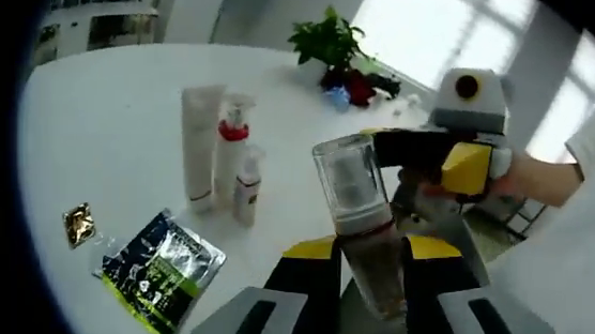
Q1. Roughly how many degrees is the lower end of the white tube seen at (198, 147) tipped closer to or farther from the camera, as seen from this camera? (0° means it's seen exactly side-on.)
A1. 37° farther

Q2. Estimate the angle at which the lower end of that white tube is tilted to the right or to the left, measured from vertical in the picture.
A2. 2° left

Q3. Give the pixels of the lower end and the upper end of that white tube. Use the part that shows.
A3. (200, 211) and (204, 82)

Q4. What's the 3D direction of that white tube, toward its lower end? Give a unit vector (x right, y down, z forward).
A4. x=-0.26, y=0.79, z=0.56

